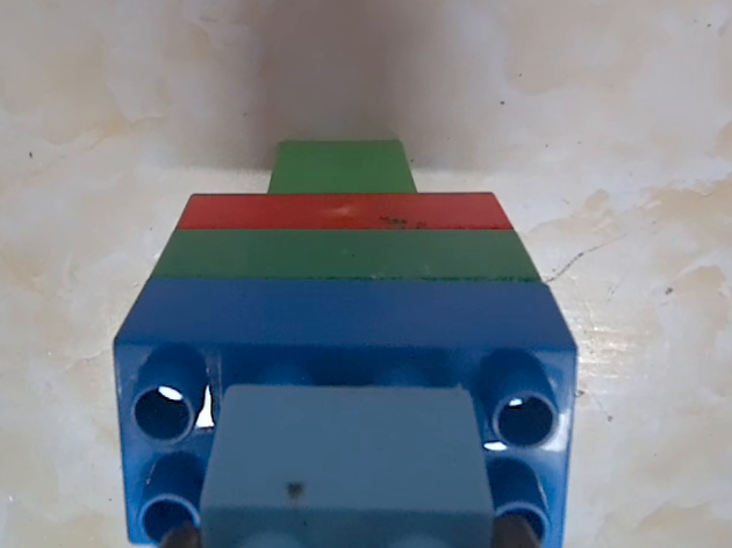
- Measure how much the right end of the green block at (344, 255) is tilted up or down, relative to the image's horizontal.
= 0 degrees
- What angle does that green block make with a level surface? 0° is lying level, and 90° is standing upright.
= 2 degrees
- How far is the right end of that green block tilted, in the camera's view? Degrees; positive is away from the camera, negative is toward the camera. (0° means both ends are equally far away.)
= 0
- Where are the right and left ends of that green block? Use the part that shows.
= (537, 254) and (154, 255)
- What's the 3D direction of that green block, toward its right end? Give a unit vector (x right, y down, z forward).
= (1.00, 0.00, 0.02)
